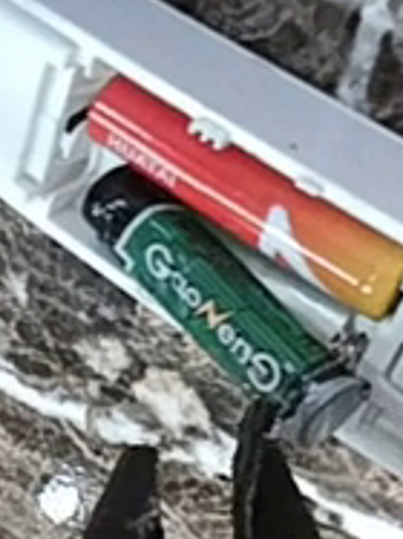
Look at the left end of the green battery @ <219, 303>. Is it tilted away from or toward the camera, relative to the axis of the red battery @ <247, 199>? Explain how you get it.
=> Ends: left <98, 180>; right <343, 422>
Axis, right to left (right, down, forward): (-0.61, -0.61, 0.50)
Other ends: left <95, 100>; right <401, 296>
Other axis, right to left: (-0.77, -0.54, 0.34)
Result: away
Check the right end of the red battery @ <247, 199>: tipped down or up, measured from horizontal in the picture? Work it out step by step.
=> Ends: right <401, 296>; left <95, 100>
Result: down
